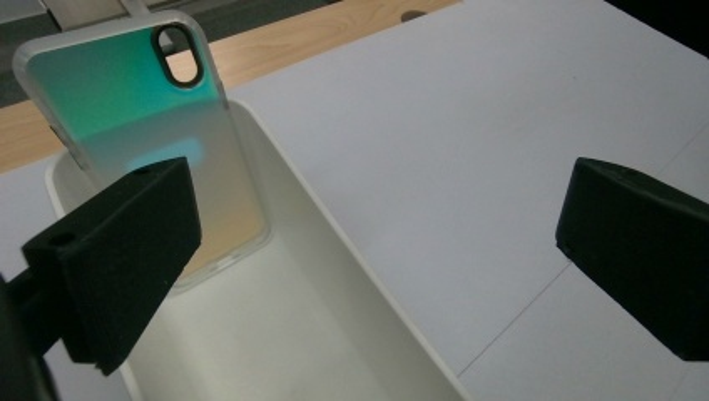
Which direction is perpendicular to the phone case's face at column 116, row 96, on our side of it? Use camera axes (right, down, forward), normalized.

[0.64, 0.57, -0.52]

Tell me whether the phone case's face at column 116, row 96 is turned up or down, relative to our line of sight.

Down.

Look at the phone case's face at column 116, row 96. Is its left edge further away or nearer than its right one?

Nearer.

